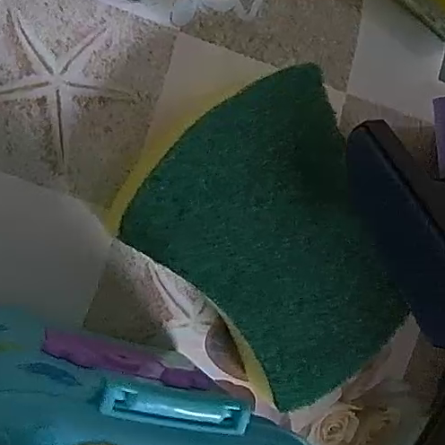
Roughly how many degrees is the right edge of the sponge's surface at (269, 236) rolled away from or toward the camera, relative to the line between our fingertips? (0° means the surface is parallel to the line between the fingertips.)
11° away from the camera

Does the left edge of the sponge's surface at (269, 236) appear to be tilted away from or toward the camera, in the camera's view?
toward the camera

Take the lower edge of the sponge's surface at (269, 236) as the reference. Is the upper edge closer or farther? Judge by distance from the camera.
closer

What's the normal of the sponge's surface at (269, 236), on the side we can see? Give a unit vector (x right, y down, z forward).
(0.36, 0.13, -0.92)

